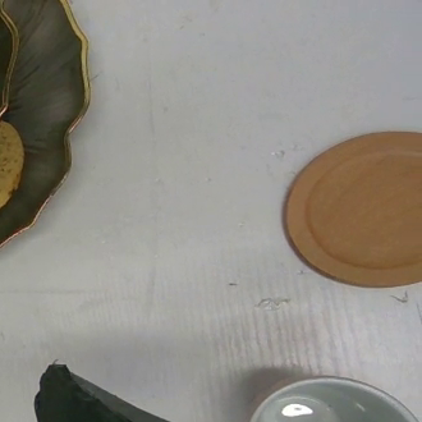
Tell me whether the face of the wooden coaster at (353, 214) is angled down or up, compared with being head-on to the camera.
Up
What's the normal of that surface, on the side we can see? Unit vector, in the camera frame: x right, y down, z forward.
x=0.02, y=-0.22, z=-0.98
